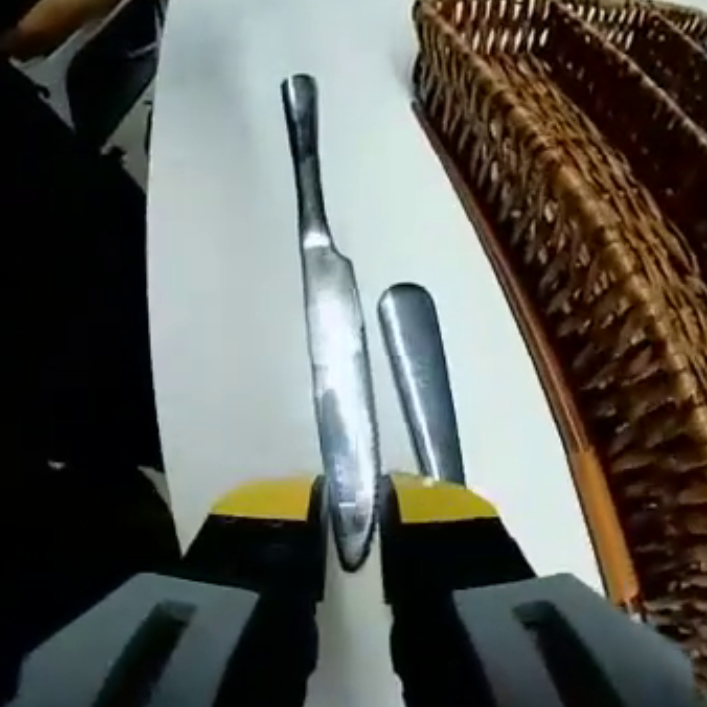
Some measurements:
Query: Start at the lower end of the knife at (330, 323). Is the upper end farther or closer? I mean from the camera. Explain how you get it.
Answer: Ends: upper (293, 76); lower (370, 568)
Axis, lower to upper (right, down, forward): [-0.16, -0.91, 0.37]
Result: farther
